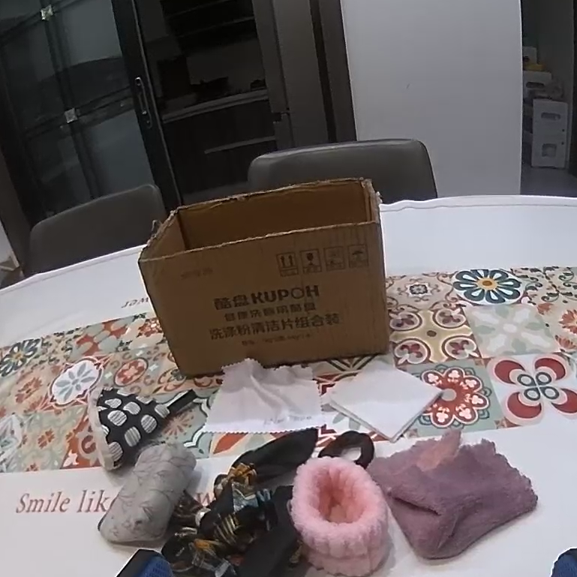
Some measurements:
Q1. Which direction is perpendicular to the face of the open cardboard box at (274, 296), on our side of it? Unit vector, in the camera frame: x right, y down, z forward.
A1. x=-0.07, y=0.52, z=-0.85

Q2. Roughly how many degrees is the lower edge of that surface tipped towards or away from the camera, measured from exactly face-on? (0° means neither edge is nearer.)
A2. Away from the camera by 32 degrees.

